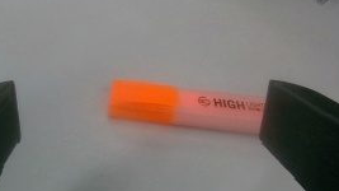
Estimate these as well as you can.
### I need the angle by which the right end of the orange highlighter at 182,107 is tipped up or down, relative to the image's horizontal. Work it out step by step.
Ends: right 263,117; left 110,98
Result: 7° down

